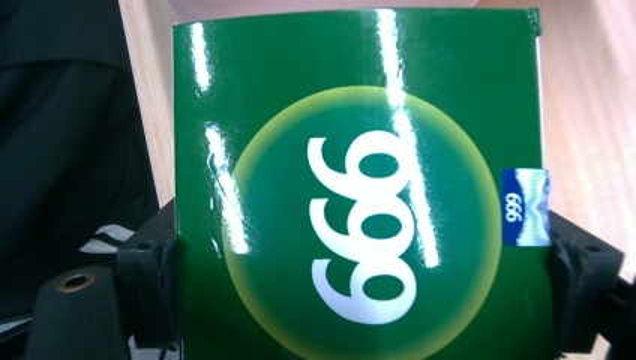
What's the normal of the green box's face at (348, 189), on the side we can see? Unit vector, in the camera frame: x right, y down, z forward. [0.00, -0.01, -1.00]
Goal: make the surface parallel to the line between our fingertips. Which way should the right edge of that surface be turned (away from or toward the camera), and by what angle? turn it away from the camera by 1°
